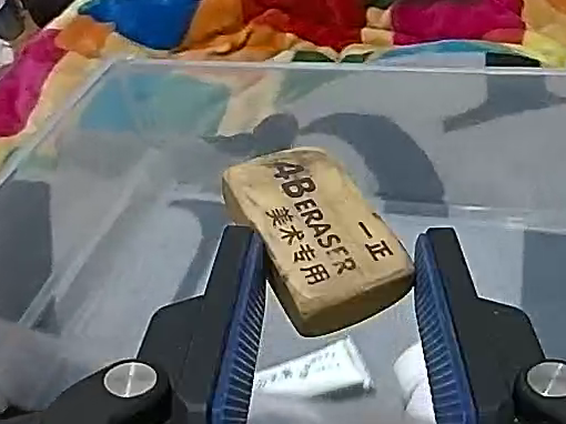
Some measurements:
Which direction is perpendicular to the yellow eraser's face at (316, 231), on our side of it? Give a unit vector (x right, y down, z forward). x=-0.02, y=-0.62, z=-0.78
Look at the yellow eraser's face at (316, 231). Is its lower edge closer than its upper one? yes
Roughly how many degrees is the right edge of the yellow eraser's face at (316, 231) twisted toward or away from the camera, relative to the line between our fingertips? 1° away
